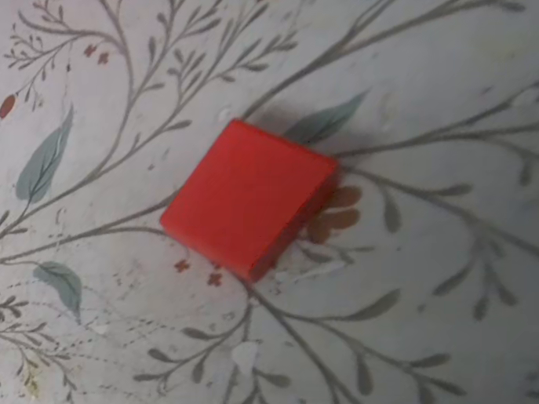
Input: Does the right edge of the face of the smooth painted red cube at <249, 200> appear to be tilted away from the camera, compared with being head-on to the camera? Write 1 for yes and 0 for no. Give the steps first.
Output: Normal (right, down, forward): [-0.14, -0.35, -0.93]
Result: 0
